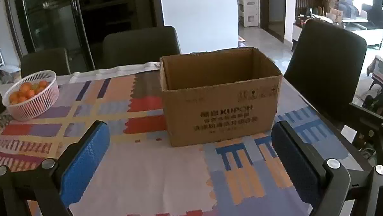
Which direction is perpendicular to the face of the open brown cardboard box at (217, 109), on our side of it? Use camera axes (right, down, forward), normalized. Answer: [0.10, 0.64, -0.76]
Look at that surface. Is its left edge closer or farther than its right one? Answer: Closer.
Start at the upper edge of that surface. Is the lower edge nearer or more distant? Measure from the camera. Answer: More distant.
